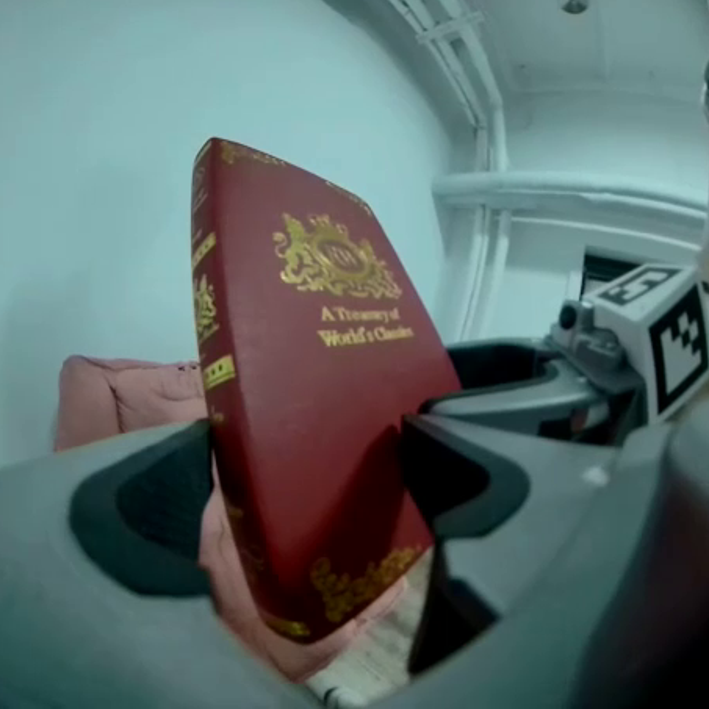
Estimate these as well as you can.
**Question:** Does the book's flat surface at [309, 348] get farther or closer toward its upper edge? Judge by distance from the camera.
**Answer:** Farther

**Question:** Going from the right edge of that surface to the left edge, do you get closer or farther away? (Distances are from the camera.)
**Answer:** Closer

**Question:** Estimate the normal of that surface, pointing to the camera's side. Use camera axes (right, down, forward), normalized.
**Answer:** (0.68, -0.33, -0.66)

